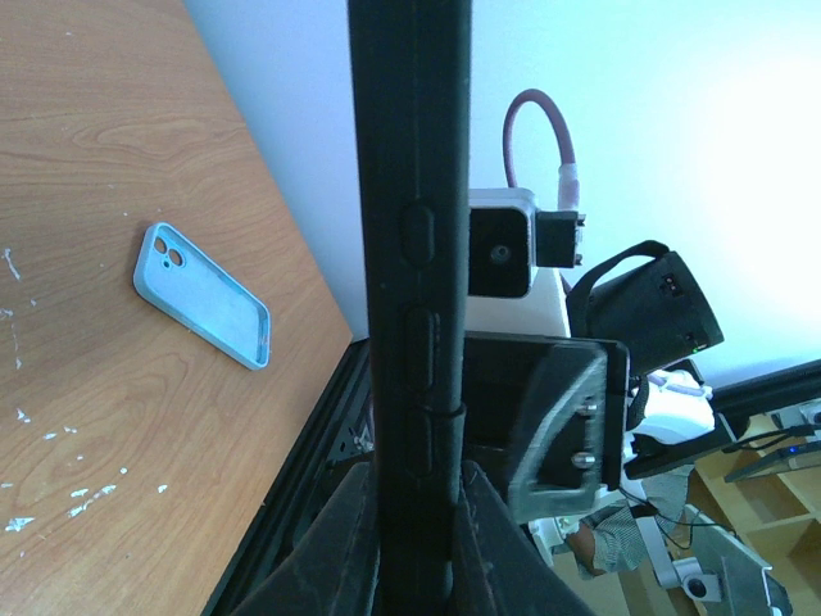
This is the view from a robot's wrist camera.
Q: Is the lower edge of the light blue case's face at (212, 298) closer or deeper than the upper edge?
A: closer
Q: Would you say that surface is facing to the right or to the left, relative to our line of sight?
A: to the right
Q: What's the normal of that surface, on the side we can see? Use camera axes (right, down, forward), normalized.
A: [0.91, -0.34, -0.24]
